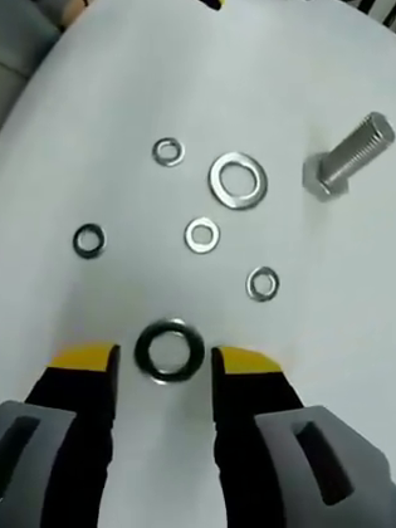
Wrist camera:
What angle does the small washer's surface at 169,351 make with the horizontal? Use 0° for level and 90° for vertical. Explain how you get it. Normal (right, down, forward): (0.13, -0.12, -0.98)
Up: (0.13, -0.12, -0.98)
Result: 0°.
